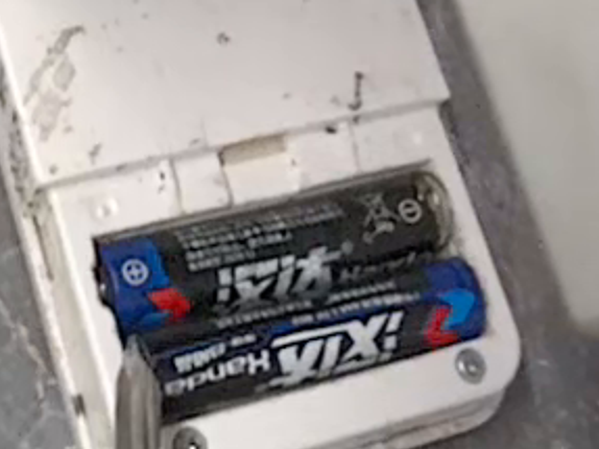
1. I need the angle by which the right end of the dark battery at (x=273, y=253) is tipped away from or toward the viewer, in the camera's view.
Away by 21 degrees
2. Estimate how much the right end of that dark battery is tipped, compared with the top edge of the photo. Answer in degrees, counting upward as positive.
15
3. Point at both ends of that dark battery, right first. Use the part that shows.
(x=445, y=207) and (x=104, y=298)
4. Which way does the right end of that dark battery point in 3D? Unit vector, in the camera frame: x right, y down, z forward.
x=0.90, y=-0.22, z=0.38
